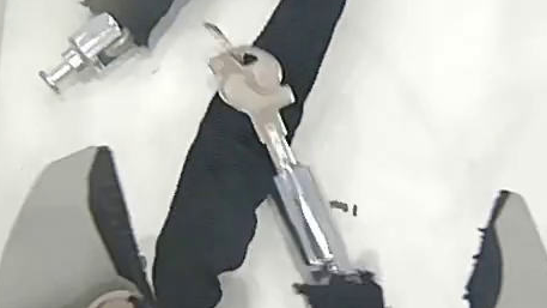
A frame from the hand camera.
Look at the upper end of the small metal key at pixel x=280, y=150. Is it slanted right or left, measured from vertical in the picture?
left
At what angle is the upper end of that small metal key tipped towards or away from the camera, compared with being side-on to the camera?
11° away
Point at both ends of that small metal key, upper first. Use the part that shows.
x=226, y=16 and x=331, y=278
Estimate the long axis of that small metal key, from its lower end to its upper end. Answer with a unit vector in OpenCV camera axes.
(-0.37, -0.91, 0.17)
